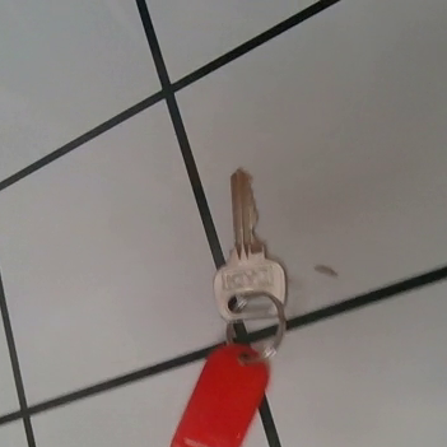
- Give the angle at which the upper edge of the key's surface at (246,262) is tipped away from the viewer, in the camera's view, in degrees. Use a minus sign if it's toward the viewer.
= 11
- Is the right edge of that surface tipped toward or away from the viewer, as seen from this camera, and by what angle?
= 19 degrees toward the viewer
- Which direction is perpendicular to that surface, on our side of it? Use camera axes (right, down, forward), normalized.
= x=-0.37, y=-0.25, z=-0.90
